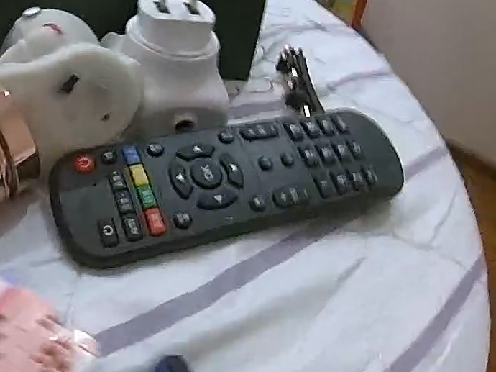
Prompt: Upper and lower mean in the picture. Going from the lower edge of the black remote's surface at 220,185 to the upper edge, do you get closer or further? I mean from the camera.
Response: further

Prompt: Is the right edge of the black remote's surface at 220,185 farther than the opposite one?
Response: yes

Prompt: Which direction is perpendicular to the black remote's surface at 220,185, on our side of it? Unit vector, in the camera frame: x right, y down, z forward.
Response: (0.29, -0.57, -0.77)

